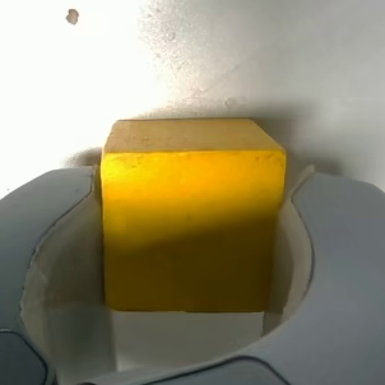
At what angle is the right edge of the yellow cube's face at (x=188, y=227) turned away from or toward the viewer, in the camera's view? away by 5°
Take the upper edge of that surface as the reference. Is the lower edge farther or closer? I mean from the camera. farther
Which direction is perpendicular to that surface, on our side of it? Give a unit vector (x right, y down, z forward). (0.09, 0.25, -0.96)
